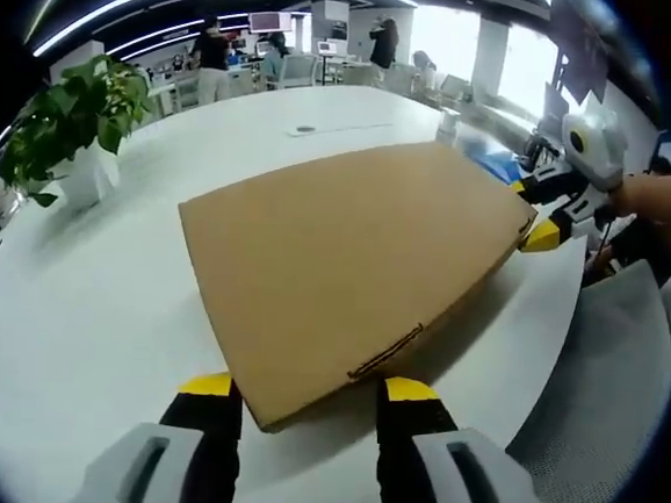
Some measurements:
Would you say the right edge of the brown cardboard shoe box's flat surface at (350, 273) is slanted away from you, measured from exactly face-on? Yes
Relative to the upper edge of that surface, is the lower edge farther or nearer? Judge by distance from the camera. Nearer
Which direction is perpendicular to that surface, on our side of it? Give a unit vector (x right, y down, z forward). (0.09, -0.67, -0.74)
